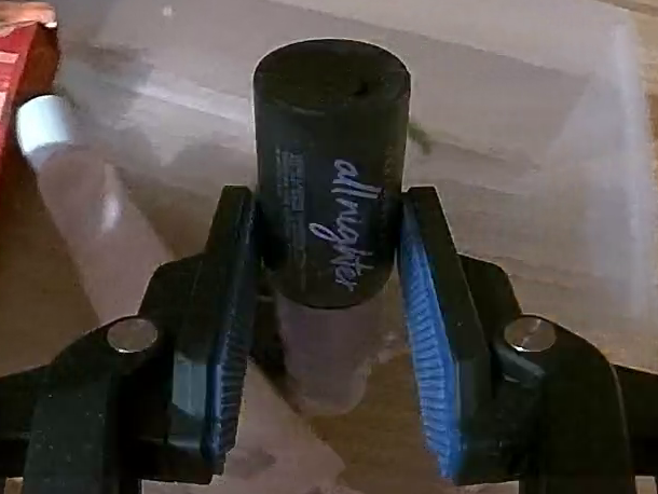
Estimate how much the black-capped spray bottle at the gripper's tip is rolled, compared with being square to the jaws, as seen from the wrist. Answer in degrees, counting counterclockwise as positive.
0
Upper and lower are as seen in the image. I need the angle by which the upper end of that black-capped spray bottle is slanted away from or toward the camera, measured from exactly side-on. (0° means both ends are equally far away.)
toward by 45 deg
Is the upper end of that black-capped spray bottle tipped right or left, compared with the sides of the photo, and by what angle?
right by 1 deg
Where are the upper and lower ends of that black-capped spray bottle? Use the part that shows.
(333,39) and (326,412)
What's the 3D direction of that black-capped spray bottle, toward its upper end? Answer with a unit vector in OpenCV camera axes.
x=0.01, y=-0.73, z=-0.68
